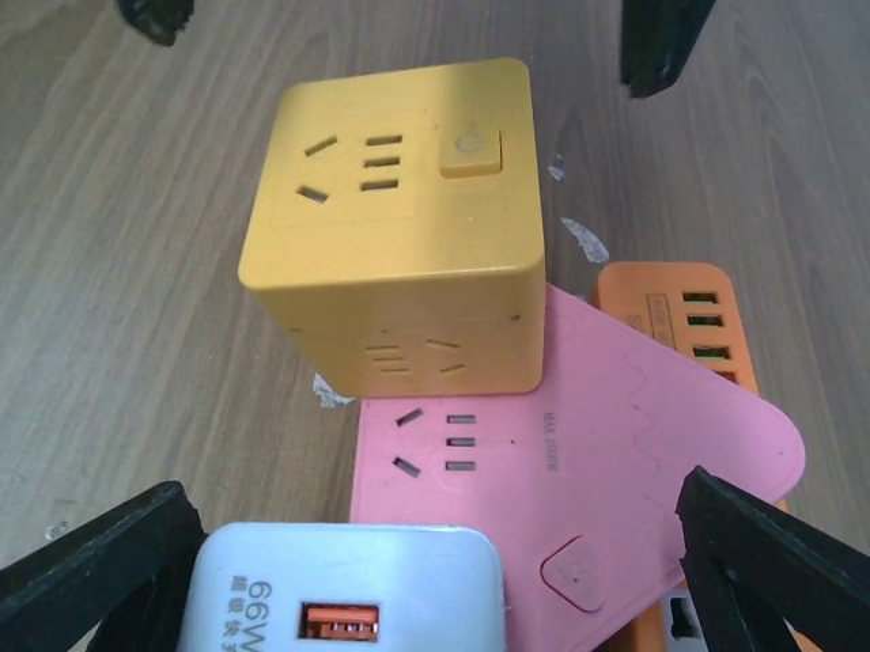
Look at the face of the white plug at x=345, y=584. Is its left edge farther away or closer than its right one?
Farther away
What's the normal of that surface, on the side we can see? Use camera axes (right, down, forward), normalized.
(-0.11, -0.47, -0.88)
